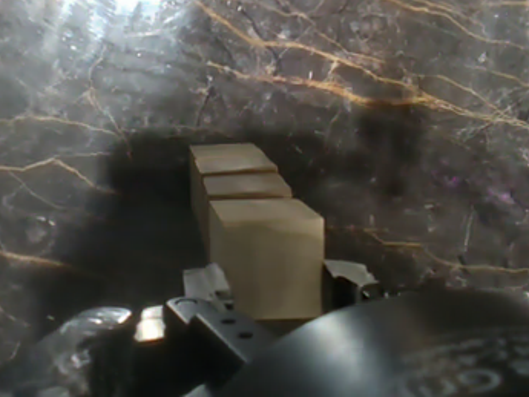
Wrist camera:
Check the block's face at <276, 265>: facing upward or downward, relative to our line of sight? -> Down
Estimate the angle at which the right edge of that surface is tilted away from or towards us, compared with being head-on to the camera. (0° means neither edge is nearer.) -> Away by 8 deg
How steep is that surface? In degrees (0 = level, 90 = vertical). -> 9 deg
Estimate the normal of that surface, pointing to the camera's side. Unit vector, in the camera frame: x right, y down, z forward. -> x=0.12, y=0.11, z=-0.99
